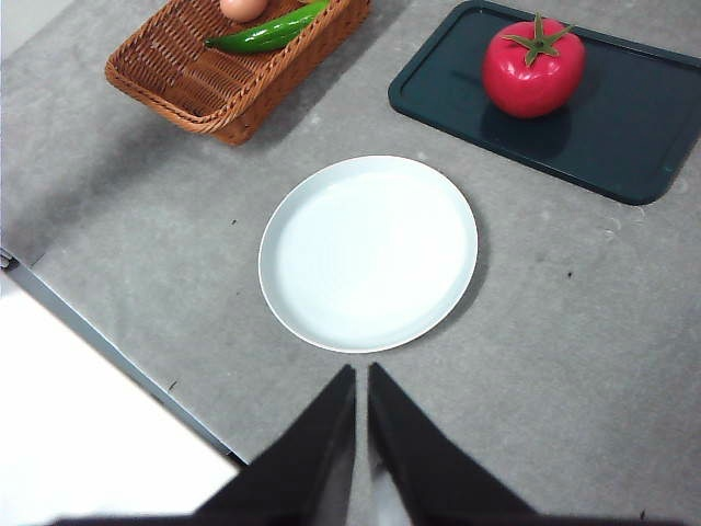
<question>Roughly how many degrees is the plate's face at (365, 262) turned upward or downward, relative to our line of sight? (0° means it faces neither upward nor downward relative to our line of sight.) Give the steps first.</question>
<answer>Normal (right, down, forward): (-0.23, -0.44, -0.87)
Result: 27° up</answer>
